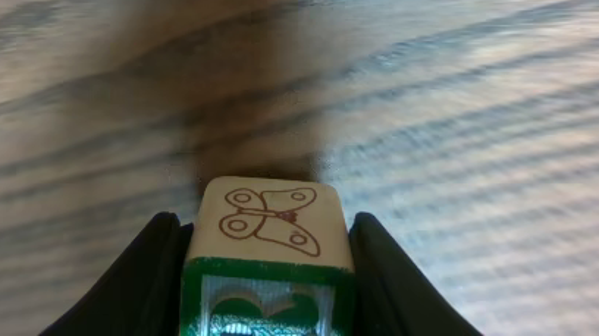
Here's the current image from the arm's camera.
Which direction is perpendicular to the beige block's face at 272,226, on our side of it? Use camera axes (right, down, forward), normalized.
[0.08, -0.93, -0.35]

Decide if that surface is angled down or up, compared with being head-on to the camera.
up

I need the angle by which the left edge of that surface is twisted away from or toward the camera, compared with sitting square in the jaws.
2 deg toward

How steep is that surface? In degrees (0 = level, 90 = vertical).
86 deg

